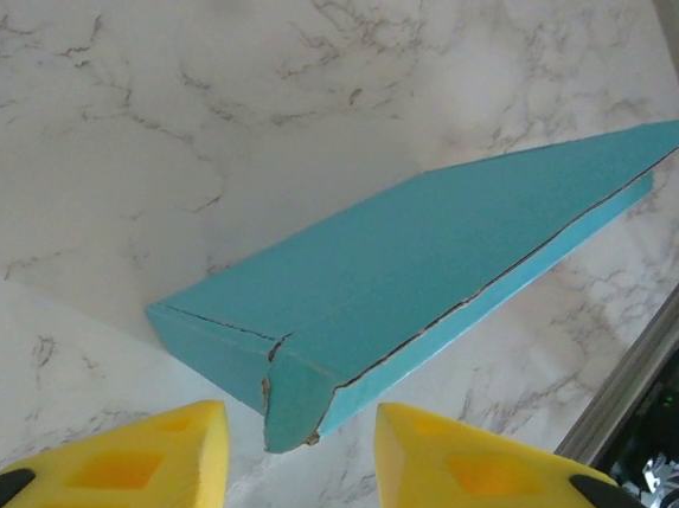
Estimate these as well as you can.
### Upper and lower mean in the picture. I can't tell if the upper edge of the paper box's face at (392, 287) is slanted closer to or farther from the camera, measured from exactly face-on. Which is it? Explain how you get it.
Normal (right, down, forward): x=-0.31, y=-0.92, z=-0.25
Result: farther

